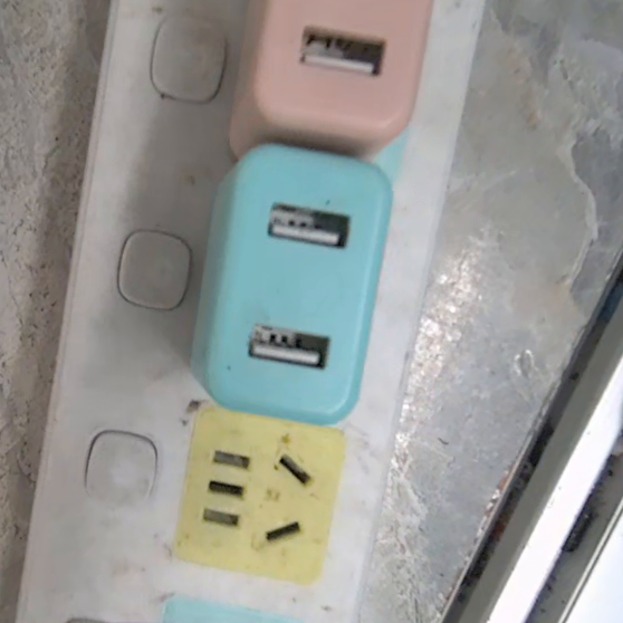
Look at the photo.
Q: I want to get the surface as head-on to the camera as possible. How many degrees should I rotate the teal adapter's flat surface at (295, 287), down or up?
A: 0 deg
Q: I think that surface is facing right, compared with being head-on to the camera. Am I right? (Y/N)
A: Y
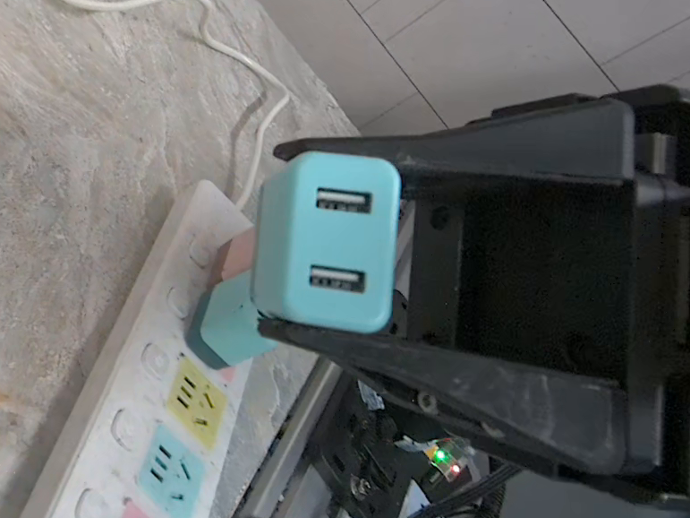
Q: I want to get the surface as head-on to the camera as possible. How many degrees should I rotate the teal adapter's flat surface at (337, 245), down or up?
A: turn it down by 4 deg
